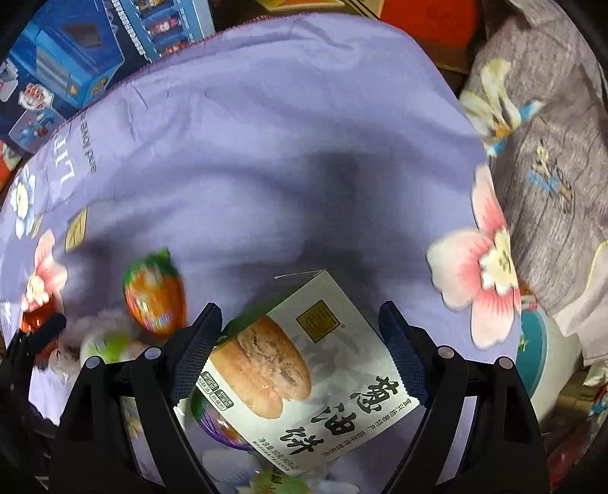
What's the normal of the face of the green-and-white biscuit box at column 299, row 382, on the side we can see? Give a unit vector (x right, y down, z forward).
x=-0.02, y=-0.15, z=-0.99
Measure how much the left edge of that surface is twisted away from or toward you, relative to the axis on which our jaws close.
2° away
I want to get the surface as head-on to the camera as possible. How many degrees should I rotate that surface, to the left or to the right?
turn it 2° right
